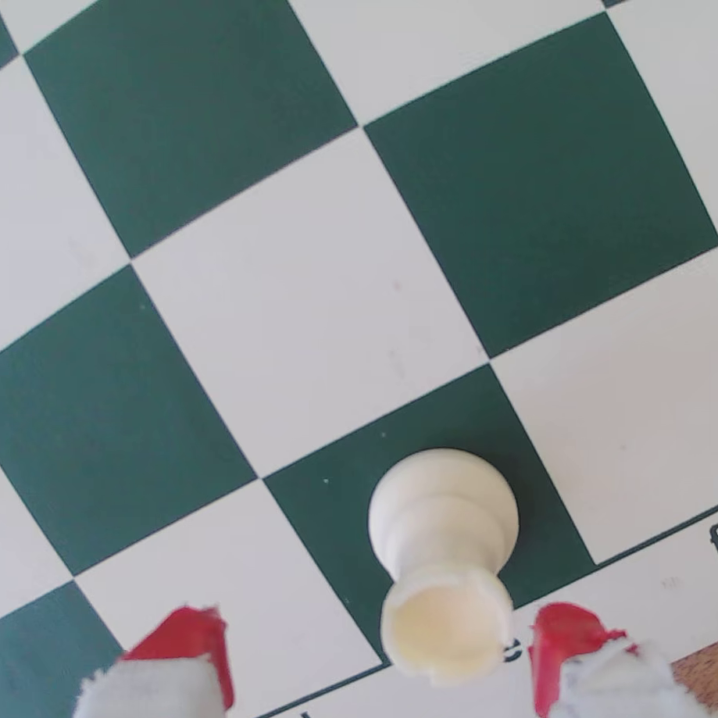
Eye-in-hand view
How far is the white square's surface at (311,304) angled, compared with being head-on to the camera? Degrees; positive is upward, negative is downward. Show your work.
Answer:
Normal (right, down, forward): [-0.06, 0.26, -0.96]
Result: -12
